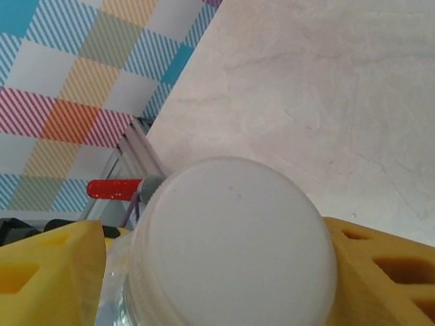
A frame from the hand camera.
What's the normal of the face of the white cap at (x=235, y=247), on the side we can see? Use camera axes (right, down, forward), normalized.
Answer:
(0.09, -0.58, -0.81)
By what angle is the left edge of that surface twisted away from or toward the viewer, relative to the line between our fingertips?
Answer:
4 deg toward the viewer
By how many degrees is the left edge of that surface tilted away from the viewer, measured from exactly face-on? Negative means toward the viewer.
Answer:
-8
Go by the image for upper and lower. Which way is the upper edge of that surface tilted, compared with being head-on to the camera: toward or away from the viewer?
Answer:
away from the viewer
